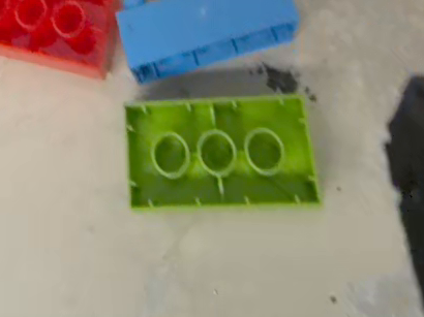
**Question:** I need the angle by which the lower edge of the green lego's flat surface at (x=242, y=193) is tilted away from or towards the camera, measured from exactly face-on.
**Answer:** 3 degrees towards

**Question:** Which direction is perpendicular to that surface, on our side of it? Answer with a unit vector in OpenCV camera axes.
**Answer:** x=-0.02, y=-0.09, z=-1.00

